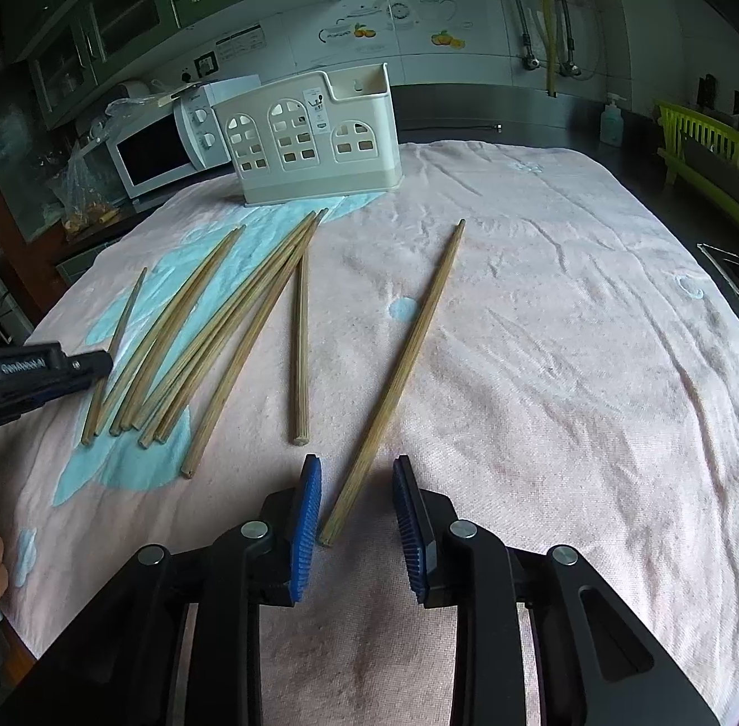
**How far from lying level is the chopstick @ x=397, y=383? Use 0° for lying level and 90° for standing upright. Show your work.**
Ends: lower x=324, y=545; upper x=462, y=219
Axis, upper to lower (right, down, forward): x=-0.37, y=0.73, z=-0.58
Up: x=-0.15, y=-0.67, z=-0.73
Result: 0°

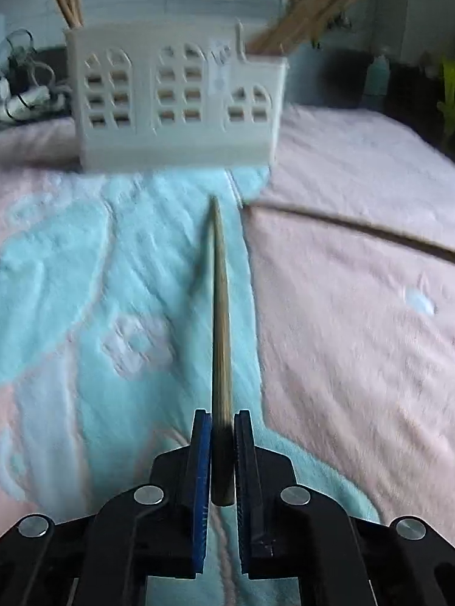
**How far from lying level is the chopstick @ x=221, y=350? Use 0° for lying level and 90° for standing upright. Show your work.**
Ends: upper x=218, y=195; lower x=224, y=506
Axis, lower to upper (right, down, forward): x=-0.03, y=-0.60, z=0.80
Up: x=0.06, y=-0.72, z=-0.69
Result: 7°

